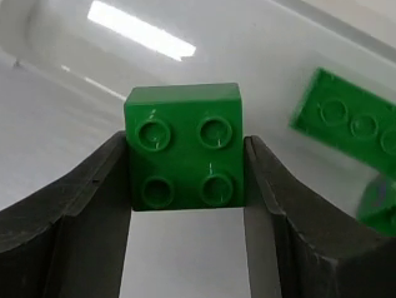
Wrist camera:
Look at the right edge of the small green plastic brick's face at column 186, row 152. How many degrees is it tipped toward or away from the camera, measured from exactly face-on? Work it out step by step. Normal (right, down, forward): [-0.04, 0.29, -0.96]
Result: Toward by 4 degrees
